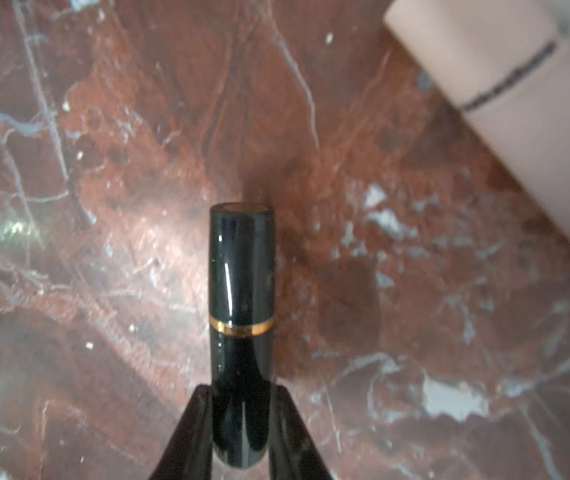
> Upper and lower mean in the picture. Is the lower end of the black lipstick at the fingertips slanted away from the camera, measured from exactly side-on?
yes
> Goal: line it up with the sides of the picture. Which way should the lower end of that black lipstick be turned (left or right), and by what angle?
0 deg
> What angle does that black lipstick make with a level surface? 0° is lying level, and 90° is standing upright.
4 deg
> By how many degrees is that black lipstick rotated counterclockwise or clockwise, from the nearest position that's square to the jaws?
counterclockwise by 1 deg
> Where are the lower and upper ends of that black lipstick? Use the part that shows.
(241, 467) and (239, 202)
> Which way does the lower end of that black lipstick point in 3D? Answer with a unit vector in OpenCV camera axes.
x=-0.03, y=0.98, z=0.21
